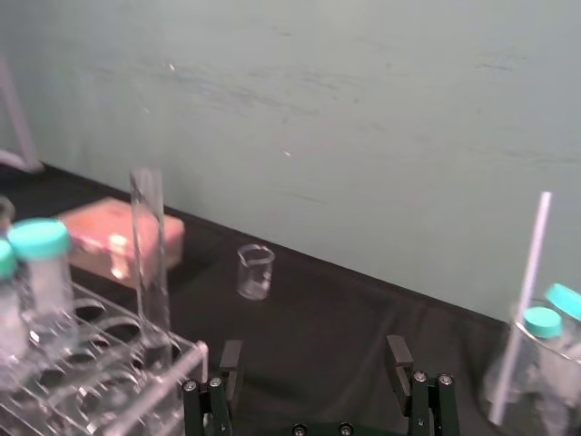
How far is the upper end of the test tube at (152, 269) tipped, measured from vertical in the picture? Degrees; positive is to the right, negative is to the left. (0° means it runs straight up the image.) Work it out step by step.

Ends: upper (146, 168); lower (158, 376)
Result: -3

